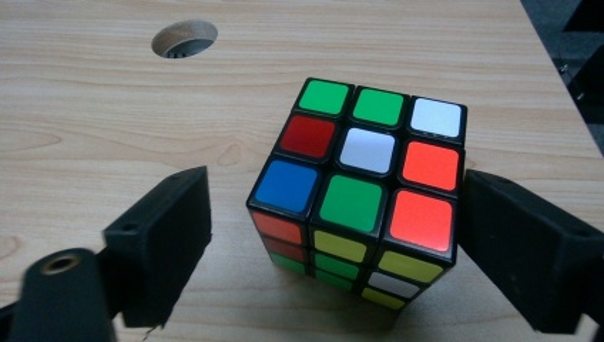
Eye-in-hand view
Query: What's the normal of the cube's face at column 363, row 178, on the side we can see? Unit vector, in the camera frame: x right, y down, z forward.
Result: x=-0.06, y=-0.55, z=-0.83
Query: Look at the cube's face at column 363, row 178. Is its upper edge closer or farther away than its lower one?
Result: Farther away
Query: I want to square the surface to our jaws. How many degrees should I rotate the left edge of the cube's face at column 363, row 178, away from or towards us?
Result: Turn it towards us by 4 degrees
